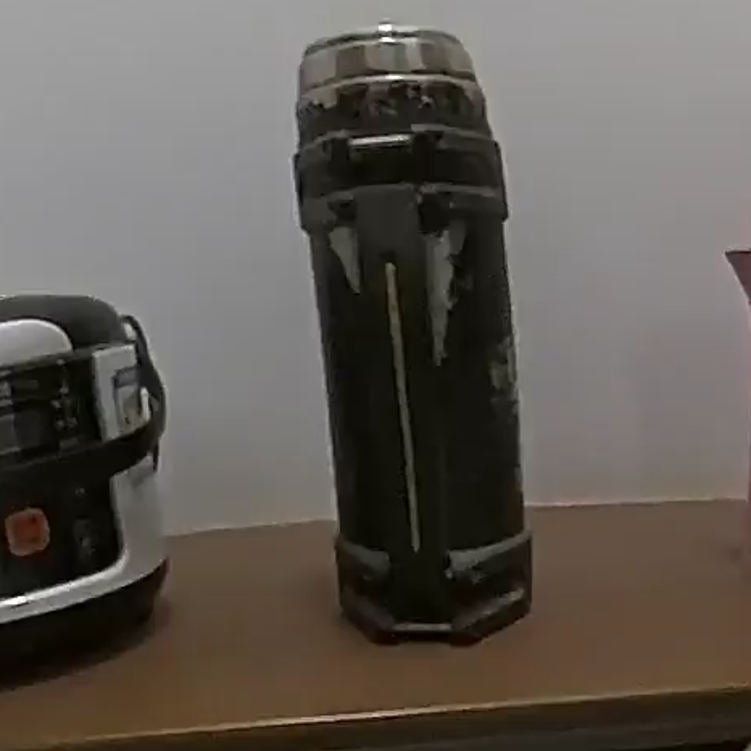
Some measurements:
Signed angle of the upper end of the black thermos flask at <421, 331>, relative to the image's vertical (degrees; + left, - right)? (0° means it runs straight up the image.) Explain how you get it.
Ends: upper <395, 26>; lower <429, 642>
Result: 3

